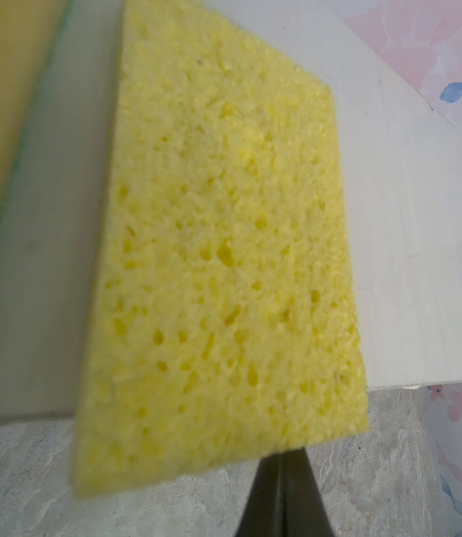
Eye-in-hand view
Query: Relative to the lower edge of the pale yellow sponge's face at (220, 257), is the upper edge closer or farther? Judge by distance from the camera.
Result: Farther.
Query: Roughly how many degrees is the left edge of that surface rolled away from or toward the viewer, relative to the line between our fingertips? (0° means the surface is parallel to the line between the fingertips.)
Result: Toward the viewer by 36°.
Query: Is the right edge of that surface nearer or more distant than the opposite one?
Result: More distant.
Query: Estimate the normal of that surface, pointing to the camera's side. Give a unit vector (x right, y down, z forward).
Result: x=0.45, y=-0.28, z=-0.85
